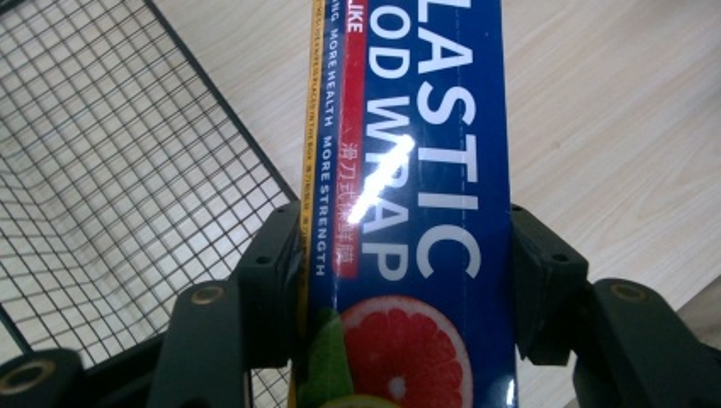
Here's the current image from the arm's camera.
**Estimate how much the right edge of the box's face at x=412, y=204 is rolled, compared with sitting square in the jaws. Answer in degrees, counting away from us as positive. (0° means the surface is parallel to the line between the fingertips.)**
5

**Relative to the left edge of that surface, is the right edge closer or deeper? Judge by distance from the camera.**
deeper

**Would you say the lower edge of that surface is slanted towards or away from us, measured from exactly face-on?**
towards

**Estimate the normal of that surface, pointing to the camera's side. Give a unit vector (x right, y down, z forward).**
(0.09, -0.23, -0.97)

